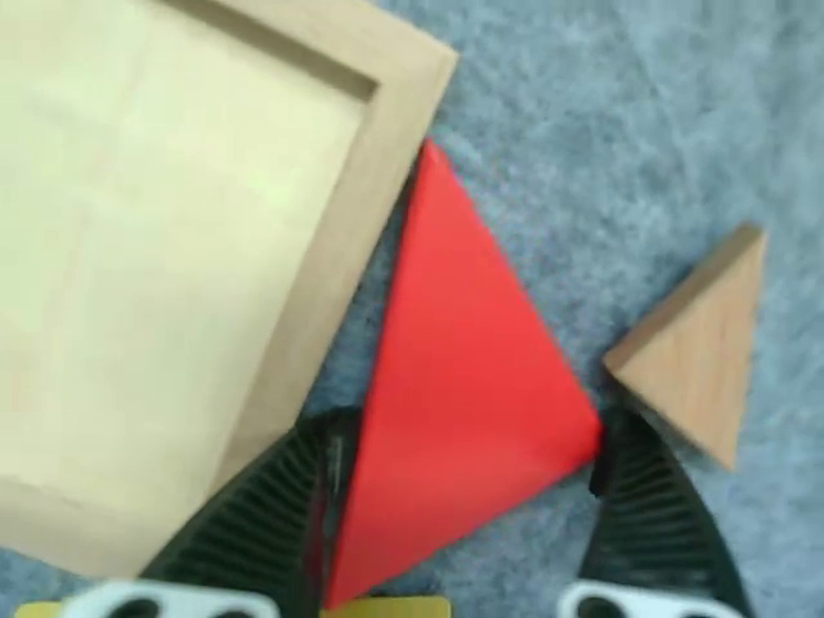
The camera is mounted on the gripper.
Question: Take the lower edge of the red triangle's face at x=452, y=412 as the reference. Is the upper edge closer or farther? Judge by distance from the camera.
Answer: closer

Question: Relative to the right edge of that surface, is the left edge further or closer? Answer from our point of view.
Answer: closer

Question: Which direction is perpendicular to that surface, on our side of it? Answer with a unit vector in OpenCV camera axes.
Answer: (0.12, 0.23, -0.97)

